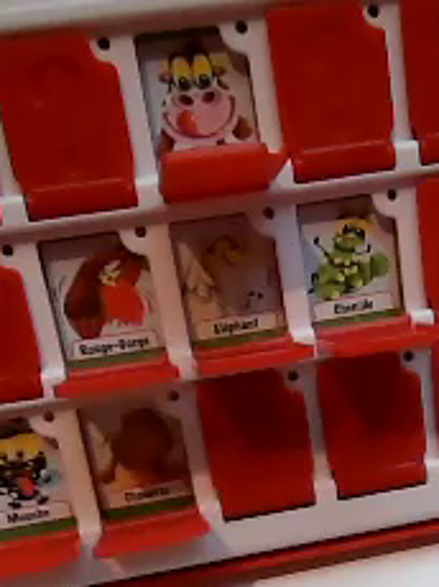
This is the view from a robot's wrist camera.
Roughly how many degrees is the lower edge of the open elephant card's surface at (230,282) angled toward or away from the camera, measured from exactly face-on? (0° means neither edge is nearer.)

away from the camera by 1°

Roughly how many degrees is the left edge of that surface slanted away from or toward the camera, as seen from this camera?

toward the camera by 5°

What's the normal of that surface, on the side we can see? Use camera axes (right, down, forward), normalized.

(0.08, 0.04, -1.00)

